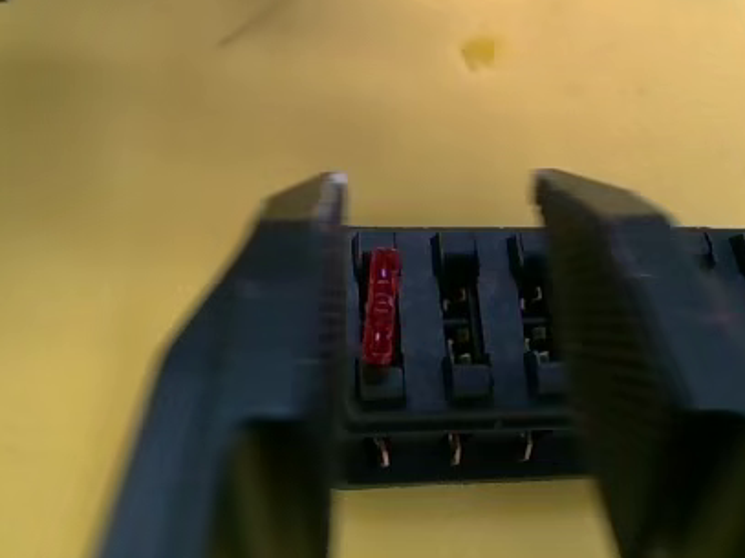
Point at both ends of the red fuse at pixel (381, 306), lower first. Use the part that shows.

(376, 366) and (386, 249)

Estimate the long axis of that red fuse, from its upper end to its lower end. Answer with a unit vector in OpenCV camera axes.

(-0.09, 0.89, -0.45)

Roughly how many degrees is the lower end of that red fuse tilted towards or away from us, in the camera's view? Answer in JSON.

{"direction": "towards", "degrees": 25}

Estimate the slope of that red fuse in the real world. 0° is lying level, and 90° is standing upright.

8°.

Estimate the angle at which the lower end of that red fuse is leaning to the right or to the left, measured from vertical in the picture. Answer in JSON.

{"direction": "left", "degrees": 5}

